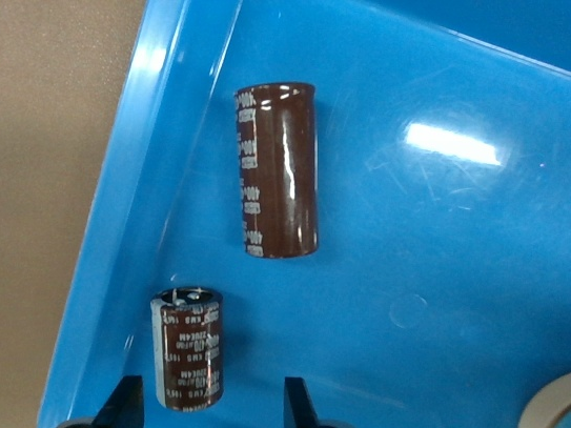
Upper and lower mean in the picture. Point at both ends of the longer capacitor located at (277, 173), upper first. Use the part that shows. (275, 83) and (279, 257)
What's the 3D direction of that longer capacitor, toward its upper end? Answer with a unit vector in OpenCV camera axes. x=-0.02, y=-0.99, z=-0.14
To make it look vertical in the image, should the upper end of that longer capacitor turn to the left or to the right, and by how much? Turn it 1 degree right.
